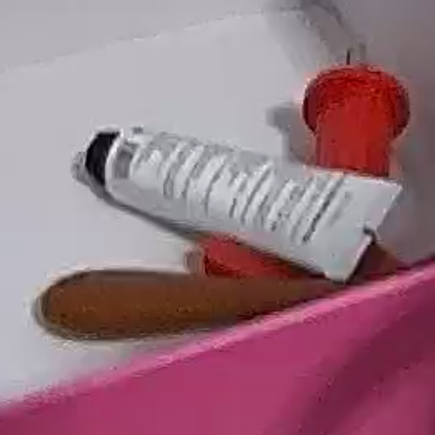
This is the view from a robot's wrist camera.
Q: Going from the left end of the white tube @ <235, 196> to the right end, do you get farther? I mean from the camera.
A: no
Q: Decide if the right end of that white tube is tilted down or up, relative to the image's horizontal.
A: down
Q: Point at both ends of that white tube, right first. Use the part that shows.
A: <388, 241> and <84, 150>
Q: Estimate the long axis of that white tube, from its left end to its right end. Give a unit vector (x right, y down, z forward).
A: (0.84, 0.25, -0.47)
